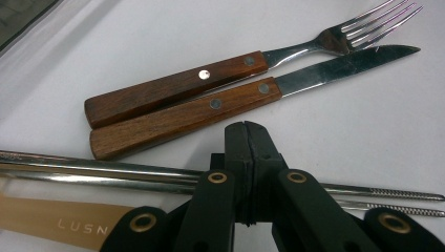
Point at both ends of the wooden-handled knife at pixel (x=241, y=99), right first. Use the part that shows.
(x=417, y=42) and (x=91, y=148)
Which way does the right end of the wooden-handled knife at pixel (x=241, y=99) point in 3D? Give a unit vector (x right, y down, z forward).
x=0.92, y=-0.32, z=0.23
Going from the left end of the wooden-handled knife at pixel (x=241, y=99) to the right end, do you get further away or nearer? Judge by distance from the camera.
Further away.
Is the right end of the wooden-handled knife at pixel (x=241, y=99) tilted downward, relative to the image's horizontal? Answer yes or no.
No.
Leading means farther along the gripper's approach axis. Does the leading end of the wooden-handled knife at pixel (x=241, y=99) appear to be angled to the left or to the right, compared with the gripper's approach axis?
To the right.
